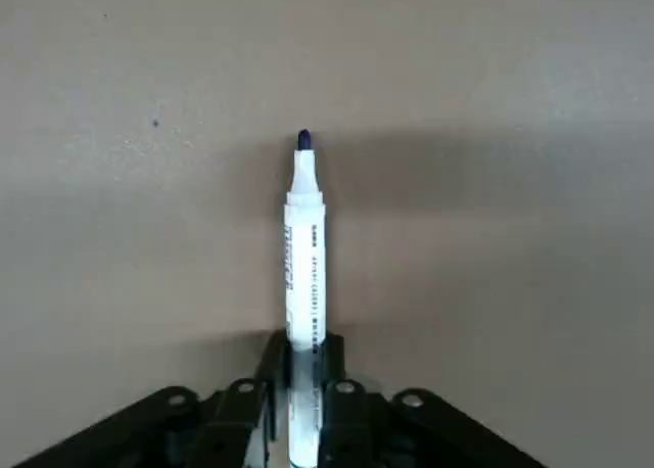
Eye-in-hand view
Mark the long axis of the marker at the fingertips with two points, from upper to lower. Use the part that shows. (304, 130) and (306, 467)
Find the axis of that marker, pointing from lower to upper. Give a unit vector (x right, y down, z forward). [0.00, -0.99, -0.12]
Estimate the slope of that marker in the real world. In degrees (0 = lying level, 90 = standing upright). 2 deg.
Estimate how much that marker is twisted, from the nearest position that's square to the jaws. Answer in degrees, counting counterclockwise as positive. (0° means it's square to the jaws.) 0
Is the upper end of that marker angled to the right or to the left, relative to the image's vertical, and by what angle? 0 deg.
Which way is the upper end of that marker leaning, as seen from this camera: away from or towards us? Towards us.
